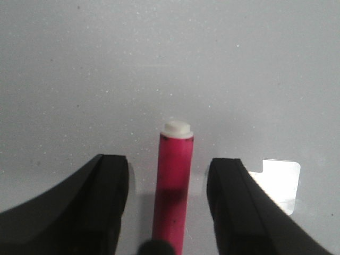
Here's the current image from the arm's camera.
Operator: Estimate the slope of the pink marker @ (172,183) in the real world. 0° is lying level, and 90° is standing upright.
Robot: 0°
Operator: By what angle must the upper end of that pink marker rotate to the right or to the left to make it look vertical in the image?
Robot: turn it to the left by 7°
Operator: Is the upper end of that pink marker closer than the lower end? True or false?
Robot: true
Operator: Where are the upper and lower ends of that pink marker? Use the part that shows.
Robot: (180,121) and (164,253)
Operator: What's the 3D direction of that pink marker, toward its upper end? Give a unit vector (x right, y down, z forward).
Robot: (0.12, -0.98, -0.15)
